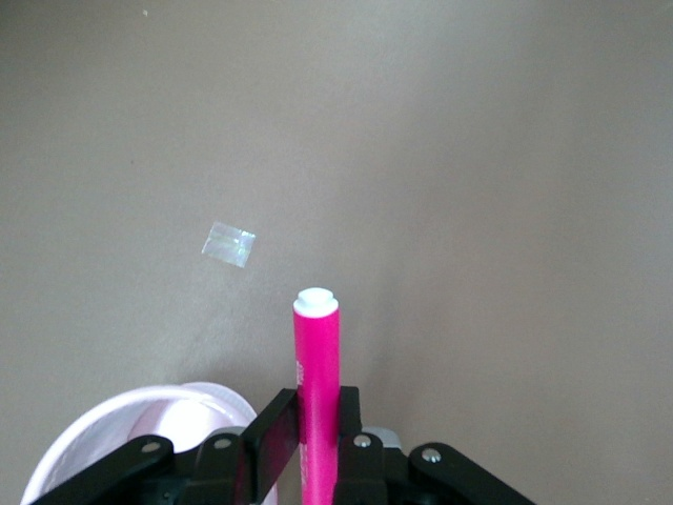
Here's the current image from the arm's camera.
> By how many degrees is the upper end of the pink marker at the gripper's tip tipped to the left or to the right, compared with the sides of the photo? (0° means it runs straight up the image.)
left by 2 deg
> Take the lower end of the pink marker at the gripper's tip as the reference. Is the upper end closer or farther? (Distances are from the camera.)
closer
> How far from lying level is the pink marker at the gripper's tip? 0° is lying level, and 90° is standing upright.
32 deg
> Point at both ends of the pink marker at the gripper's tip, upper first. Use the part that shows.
315,288 and 321,504
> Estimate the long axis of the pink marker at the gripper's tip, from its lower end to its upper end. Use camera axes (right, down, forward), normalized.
x=-0.01, y=-0.95, z=-0.30
